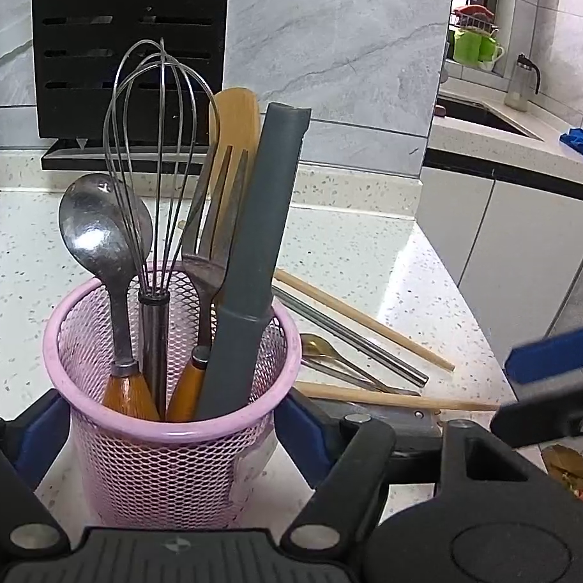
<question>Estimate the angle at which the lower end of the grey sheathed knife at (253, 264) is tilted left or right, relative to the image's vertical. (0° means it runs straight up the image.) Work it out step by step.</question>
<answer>Ends: lower (215, 424); upper (285, 103)
Result: Left by 12 degrees.</answer>
